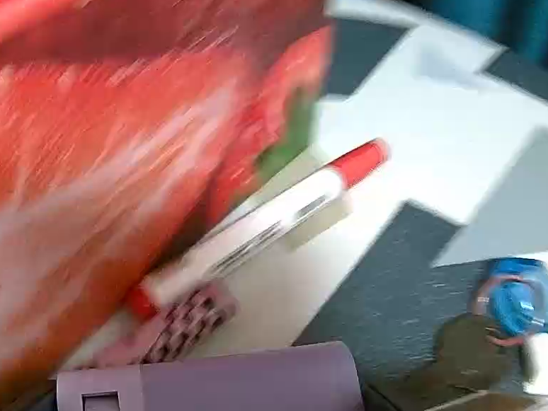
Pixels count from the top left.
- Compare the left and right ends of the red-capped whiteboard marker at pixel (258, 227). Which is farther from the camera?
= the right end
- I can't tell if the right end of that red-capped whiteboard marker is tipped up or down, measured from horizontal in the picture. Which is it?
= up
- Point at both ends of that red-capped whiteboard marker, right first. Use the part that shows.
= (386, 146) and (129, 310)
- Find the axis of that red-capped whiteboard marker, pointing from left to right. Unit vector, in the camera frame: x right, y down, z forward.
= [0.72, -0.45, 0.53]
